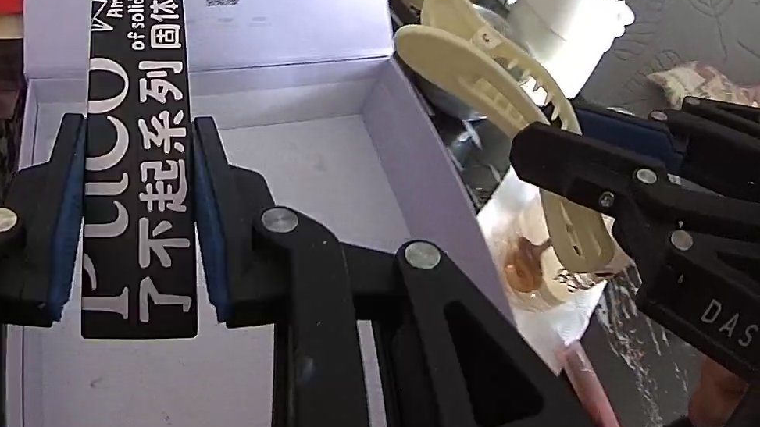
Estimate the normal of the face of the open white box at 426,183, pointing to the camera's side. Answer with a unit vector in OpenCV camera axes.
(-0.82, 0.15, -0.56)

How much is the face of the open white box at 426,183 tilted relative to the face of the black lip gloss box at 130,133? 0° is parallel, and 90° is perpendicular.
83 deg

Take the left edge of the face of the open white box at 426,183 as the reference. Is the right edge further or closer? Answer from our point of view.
closer

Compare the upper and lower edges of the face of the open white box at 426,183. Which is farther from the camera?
the lower edge

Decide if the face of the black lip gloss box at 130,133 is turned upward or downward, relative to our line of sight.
upward

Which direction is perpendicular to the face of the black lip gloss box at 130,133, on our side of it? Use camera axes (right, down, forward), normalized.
(0.42, -0.18, -0.89)

